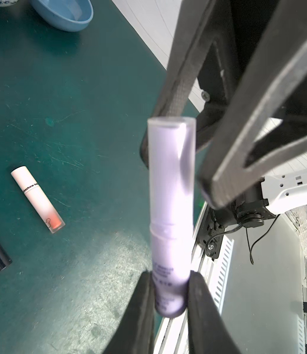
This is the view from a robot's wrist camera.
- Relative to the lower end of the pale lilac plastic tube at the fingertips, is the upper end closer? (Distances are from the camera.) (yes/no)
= Yes
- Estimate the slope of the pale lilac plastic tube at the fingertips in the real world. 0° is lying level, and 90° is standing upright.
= 30 degrees
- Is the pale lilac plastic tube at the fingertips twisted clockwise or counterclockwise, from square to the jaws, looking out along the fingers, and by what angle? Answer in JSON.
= {"direction": "CW", "degrees": 1}
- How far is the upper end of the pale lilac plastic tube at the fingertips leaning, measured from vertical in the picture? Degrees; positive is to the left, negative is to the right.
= 0
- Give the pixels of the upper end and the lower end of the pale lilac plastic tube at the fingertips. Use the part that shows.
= column 171, row 117 and column 170, row 317
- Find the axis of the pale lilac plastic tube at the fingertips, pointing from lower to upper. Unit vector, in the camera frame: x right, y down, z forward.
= (-0.02, -0.96, -0.28)
